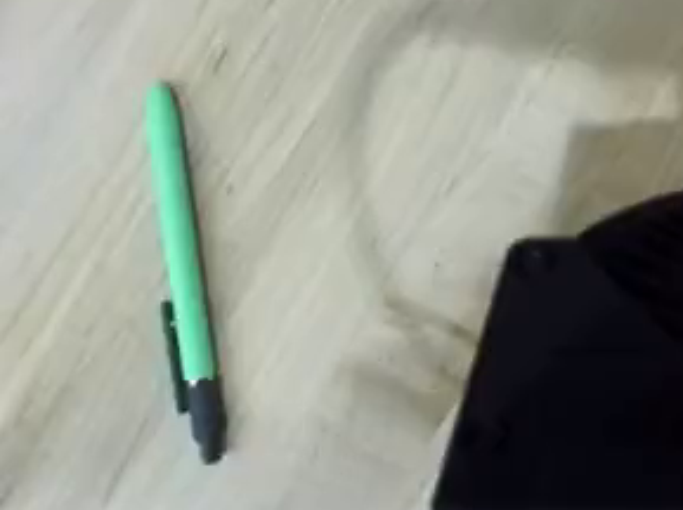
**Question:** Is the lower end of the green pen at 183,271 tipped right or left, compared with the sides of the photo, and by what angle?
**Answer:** right by 7°

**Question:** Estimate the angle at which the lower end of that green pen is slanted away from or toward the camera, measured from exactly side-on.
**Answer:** away by 6°

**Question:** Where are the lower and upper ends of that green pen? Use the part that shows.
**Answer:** 208,463 and 159,83

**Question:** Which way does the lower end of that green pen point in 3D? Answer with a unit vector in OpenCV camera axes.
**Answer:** x=0.13, y=0.99, z=0.10

